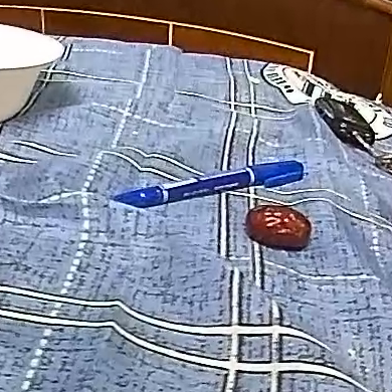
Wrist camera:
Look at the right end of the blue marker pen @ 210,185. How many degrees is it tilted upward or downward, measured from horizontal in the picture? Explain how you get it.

Ends: right 306,169; left 114,205
Result: Up by 11 degrees.

